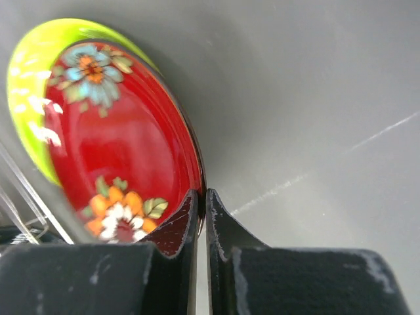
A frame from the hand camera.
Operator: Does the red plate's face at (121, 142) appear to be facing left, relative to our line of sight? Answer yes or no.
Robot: yes
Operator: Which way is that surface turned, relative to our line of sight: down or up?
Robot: down
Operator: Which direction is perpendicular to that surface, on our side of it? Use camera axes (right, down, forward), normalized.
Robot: x=-0.31, y=0.29, z=-0.90
